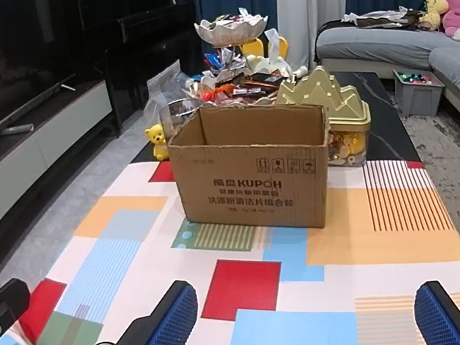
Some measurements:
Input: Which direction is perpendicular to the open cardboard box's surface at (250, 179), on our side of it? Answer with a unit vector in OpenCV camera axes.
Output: (-0.26, 0.54, -0.80)
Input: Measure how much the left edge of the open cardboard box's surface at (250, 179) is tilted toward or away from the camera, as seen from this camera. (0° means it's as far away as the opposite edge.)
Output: away by 15°
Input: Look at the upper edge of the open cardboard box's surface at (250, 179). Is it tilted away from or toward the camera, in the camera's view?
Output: toward
